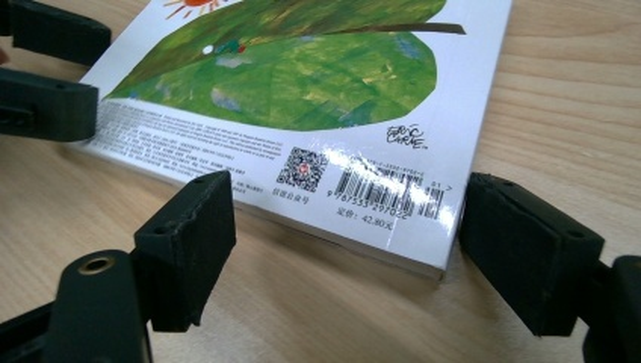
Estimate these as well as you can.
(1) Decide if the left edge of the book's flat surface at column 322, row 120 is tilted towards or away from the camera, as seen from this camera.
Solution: Away from the camera.
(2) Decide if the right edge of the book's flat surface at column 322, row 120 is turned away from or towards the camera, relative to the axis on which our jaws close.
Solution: Towards the camera.
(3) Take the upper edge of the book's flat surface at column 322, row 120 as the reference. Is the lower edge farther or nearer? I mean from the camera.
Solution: Nearer.
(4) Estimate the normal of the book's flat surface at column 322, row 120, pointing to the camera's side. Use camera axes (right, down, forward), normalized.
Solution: (-0.19, -0.44, -0.88)
